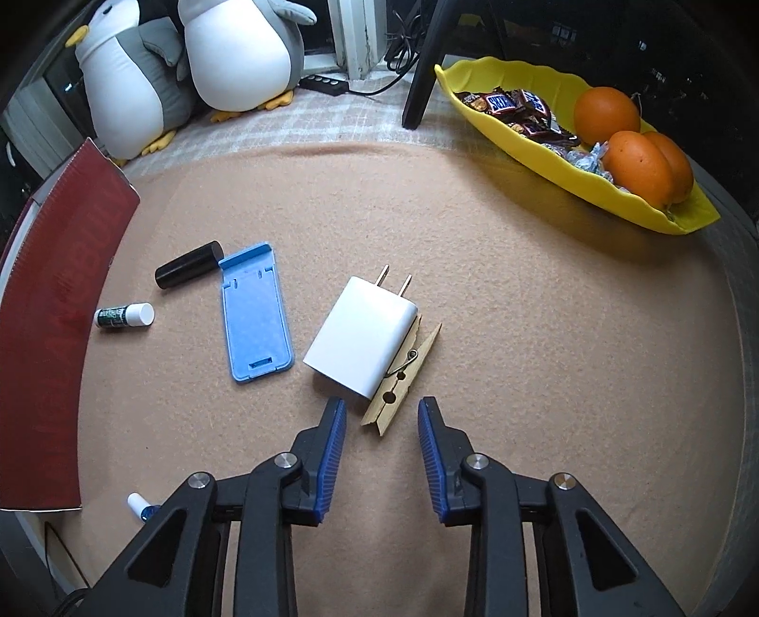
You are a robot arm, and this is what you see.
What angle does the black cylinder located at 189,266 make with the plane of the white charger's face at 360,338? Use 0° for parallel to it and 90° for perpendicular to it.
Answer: 1 degree.
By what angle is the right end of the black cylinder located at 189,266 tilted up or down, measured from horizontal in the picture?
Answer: Up by 26 degrees.
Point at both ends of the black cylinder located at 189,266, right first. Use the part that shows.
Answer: 222,250 and 156,282
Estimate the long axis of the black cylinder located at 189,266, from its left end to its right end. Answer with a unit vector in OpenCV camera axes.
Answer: (0.96, -0.28, 0.02)
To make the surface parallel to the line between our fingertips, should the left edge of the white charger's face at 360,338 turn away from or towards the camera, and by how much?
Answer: Turn it towards the camera by 4 degrees.
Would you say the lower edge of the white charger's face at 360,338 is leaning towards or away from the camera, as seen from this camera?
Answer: Towards.
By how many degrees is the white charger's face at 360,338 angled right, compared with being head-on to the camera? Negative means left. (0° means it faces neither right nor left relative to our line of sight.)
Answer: -8
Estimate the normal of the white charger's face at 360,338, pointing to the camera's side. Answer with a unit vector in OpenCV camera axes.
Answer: (-0.07, -0.36, -0.93)
